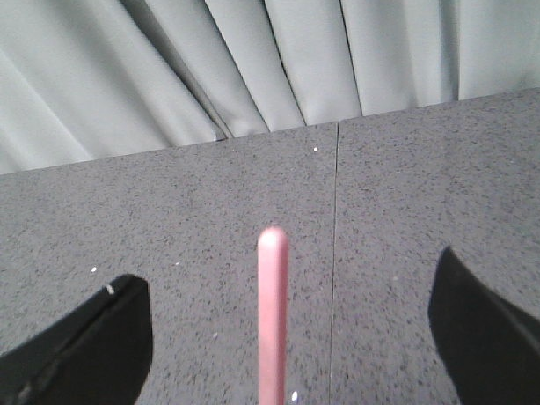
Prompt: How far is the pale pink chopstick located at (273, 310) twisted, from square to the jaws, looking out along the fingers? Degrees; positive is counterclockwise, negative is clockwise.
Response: -3

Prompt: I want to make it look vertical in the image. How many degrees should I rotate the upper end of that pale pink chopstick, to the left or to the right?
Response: Turn it 1° left

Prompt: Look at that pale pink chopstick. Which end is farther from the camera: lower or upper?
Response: Lower

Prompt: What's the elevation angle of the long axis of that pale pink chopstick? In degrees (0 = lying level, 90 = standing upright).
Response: 59°

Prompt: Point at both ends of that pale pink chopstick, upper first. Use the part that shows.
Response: (274, 227) and (271, 404)

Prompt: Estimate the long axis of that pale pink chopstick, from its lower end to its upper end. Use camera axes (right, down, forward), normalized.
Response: [0.02, -0.95, -0.30]

